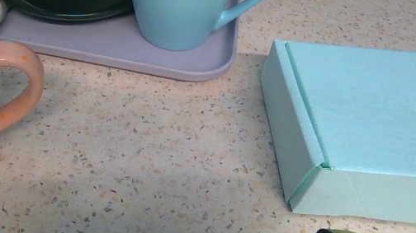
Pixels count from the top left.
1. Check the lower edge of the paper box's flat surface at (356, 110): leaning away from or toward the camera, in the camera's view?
Toward.
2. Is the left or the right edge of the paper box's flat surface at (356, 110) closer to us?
Left.
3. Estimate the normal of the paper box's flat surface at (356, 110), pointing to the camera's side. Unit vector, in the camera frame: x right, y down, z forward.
[0.18, -0.65, -0.74]
